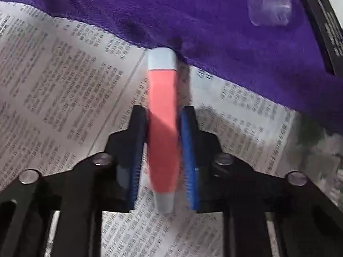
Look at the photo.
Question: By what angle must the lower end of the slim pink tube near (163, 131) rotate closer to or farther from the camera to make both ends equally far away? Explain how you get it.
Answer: Ends: lower (164, 213); upper (162, 47)
Axis, upper to lower (right, down, forward): (0.02, 0.99, -0.10)
Result: Turn it 6° farther from the camera

